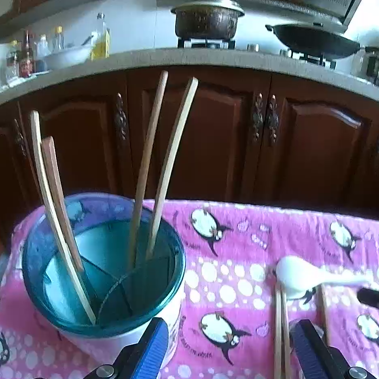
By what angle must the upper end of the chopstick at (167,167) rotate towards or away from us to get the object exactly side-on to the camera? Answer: turn it 3 degrees away from us
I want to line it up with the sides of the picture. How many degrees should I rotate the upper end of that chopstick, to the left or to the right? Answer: turn it 14 degrees to the left
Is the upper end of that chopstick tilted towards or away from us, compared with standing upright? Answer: away from us
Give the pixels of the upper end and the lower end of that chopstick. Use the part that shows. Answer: (195,77) and (148,260)
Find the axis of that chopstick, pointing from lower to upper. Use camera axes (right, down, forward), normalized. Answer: (0.24, -0.97, -0.11)
